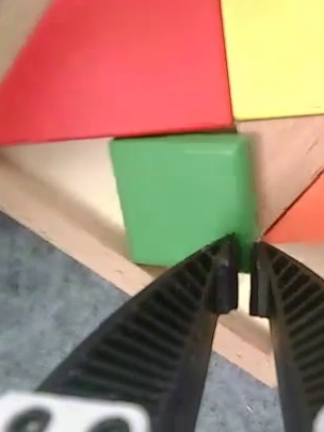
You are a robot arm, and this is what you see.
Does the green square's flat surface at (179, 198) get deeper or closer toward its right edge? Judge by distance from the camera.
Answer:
Closer.
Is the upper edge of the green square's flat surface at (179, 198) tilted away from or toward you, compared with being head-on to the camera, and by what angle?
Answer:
27 degrees toward me.
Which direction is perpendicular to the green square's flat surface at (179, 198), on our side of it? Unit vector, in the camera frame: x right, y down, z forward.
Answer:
(-0.43, 0.44, -0.79)
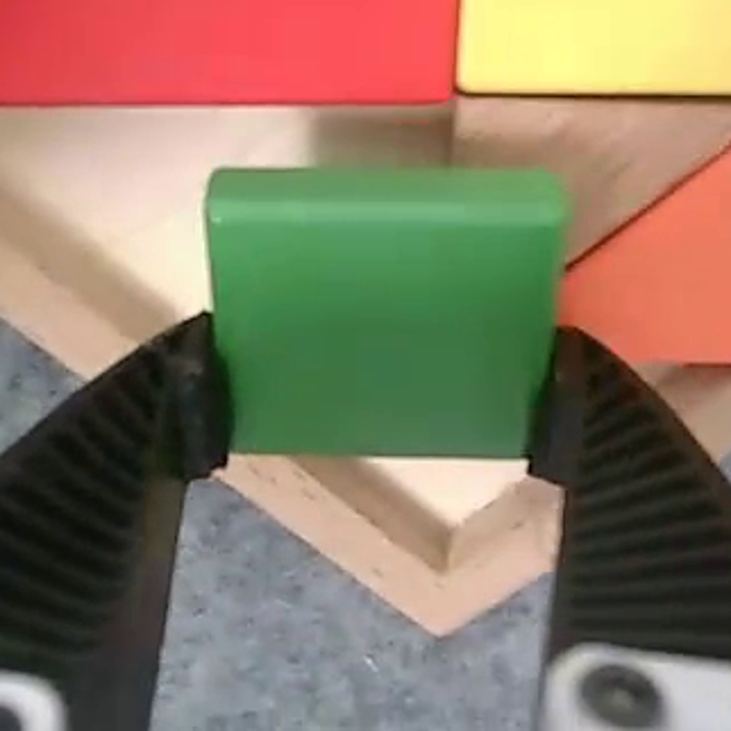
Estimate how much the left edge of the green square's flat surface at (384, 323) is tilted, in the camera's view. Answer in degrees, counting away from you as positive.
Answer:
4
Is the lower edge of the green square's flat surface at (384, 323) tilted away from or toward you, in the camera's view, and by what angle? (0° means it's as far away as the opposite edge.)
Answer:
38 degrees away from me.
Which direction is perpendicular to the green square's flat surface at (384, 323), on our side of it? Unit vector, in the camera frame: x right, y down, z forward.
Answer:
(-0.07, 0.64, -0.76)
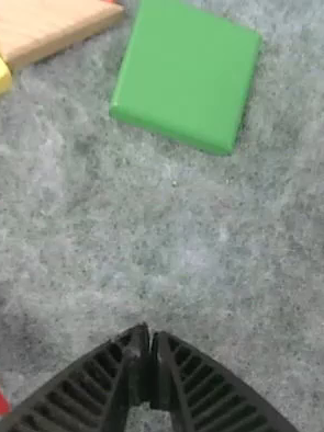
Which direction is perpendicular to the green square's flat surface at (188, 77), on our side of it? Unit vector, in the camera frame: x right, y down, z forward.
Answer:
(0.14, -0.14, -0.98)
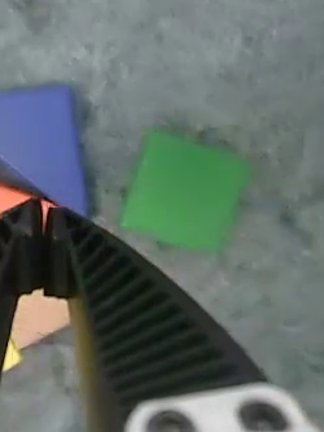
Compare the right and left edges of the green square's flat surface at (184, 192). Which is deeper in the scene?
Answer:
The right edge.
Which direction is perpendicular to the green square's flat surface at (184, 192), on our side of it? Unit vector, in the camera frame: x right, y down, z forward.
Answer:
(0.16, 0.16, -0.97)
